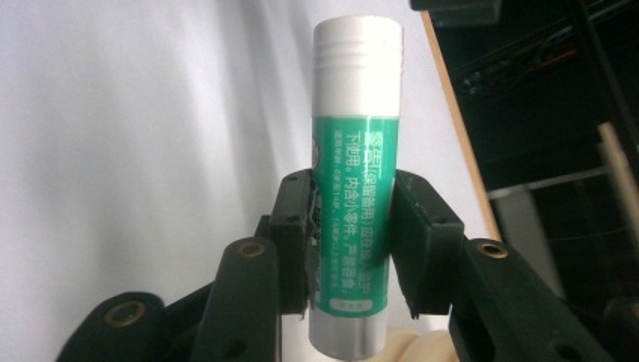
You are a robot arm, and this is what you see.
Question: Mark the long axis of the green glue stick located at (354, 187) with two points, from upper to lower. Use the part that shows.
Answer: (359, 16) and (349, 360)

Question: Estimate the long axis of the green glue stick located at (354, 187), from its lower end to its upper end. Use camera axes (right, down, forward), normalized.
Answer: [0.02, -0.99, -0.10]

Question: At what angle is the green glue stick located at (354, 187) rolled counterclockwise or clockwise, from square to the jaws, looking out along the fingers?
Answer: clockwise by 1 deg

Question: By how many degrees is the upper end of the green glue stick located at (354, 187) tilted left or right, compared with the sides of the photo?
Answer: right by 2 deg

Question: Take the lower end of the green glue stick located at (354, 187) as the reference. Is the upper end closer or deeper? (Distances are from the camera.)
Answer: closer

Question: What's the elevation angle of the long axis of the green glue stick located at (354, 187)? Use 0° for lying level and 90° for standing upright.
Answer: 19 deg

